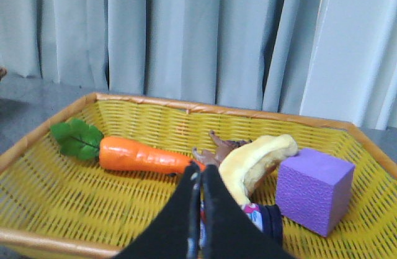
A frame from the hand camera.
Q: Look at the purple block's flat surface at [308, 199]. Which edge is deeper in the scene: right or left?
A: Left
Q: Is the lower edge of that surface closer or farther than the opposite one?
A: Farther
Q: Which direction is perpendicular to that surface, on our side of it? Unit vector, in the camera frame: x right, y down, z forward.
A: (-0.67, 0.23, -0.70)
